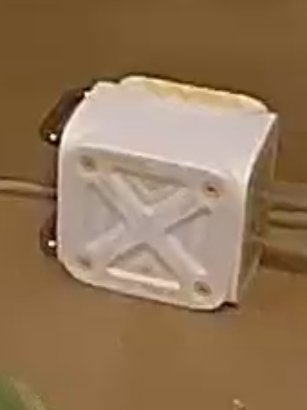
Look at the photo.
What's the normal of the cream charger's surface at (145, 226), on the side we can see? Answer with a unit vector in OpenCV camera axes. [-0.29, 0.53, -0.80]
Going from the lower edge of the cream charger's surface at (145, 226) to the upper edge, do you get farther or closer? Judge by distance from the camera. closer
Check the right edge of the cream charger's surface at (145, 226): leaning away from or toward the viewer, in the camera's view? toward
